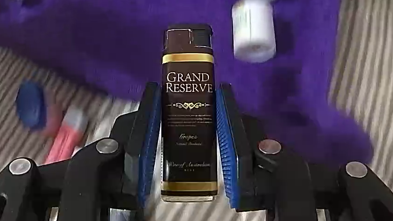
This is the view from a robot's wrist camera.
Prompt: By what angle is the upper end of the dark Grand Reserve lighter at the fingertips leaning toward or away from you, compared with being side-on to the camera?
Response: Away by 9°.

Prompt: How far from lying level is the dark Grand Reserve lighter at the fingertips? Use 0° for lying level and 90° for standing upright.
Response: 8°.

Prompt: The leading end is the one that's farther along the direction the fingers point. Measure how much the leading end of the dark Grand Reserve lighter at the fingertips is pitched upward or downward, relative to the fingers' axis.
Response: Up by 48°.

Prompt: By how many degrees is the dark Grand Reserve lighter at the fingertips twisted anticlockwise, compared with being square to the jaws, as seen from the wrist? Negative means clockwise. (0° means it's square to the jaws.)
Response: 2

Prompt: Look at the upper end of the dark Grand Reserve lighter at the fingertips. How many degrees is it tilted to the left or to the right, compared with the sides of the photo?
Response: Left by 1°.

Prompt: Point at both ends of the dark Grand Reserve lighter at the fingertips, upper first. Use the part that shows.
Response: [187, 24] and [190, 201]

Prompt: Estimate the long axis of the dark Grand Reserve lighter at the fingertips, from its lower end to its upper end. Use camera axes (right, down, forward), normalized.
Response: (-0.03, -0.99, 0.15)

